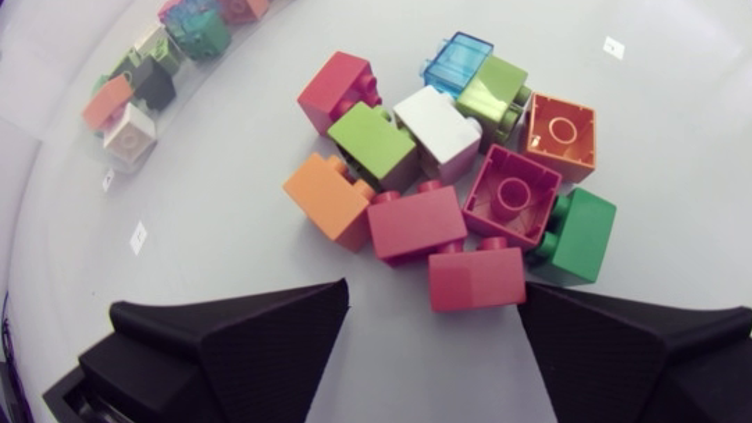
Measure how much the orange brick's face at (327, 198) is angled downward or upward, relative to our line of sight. 18 degrees up.
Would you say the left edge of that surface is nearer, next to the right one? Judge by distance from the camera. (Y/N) N
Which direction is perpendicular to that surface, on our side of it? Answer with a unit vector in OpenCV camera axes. (-0.18, -0.25, -0.95)
